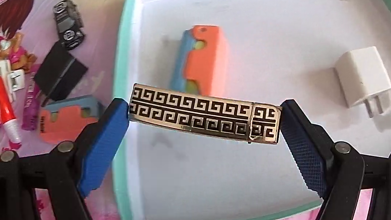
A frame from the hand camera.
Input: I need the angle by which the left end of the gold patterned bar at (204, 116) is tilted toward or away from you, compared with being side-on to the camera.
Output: 5 degrees away from me
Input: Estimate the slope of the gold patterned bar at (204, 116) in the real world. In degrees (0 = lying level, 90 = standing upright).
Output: 4 degrees
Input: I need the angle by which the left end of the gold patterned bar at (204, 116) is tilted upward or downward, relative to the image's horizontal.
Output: 10 degrees upward
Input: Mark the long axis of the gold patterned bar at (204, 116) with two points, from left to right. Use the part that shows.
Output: (130, 99) and (280, 127)
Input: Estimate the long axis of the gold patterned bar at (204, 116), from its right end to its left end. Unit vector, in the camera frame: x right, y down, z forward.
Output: x=-0.97, y=-0.19, z=0.13
